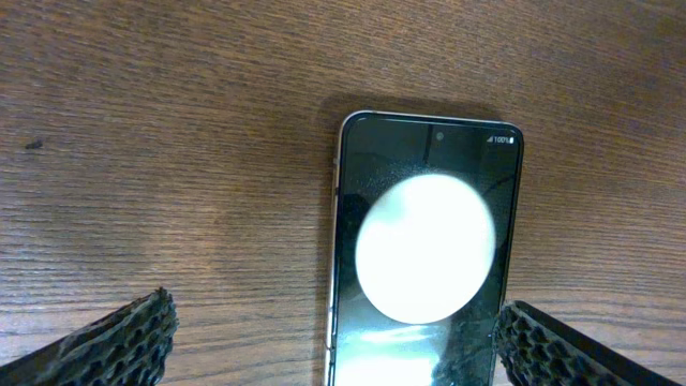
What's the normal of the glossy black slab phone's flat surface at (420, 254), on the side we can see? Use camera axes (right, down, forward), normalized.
[0.23, 0.14, -0.96]
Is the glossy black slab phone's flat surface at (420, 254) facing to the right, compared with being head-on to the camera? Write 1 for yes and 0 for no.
1
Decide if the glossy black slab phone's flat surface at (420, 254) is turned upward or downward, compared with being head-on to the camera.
down
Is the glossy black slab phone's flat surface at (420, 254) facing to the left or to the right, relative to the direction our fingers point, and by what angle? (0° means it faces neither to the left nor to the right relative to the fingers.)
right by 14 degrees
